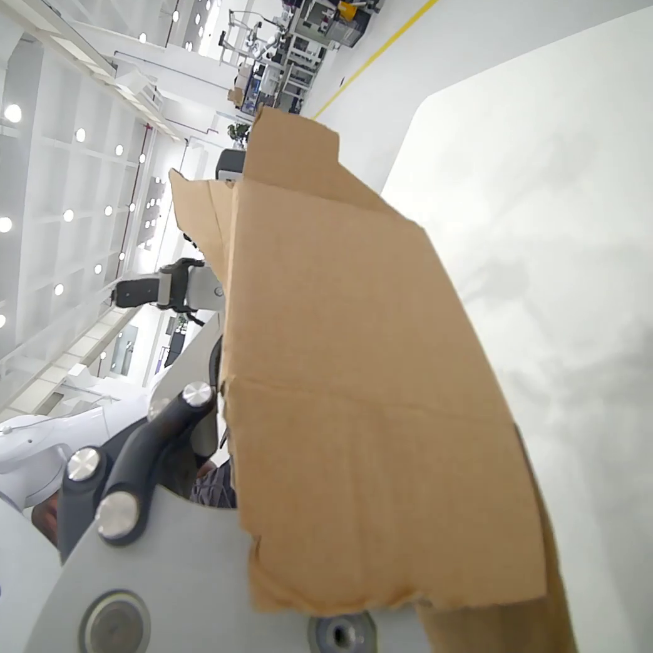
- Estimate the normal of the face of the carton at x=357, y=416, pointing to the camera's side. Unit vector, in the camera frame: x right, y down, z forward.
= (0.35, -0.45, -0.82)
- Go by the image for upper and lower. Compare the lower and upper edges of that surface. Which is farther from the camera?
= upper
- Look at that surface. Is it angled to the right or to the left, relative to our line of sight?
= right
